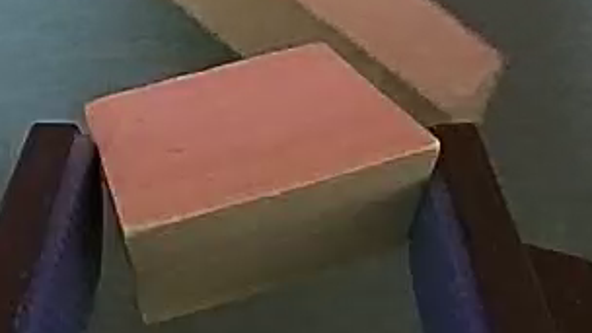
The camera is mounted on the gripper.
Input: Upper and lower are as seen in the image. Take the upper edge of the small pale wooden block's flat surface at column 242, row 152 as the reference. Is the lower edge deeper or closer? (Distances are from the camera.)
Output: closer
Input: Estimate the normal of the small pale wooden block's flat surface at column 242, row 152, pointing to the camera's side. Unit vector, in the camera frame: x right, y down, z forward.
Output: (-0.05, -0.80, -0.59)
